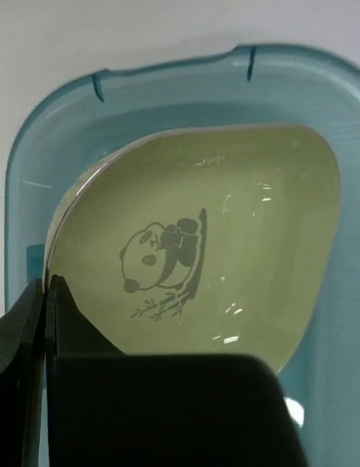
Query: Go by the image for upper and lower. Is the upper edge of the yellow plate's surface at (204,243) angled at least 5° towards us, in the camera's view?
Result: Yes
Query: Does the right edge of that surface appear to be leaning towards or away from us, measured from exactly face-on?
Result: Away from us
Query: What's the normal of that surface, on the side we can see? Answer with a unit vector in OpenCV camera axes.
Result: (0.33, 0.23, -0.92)
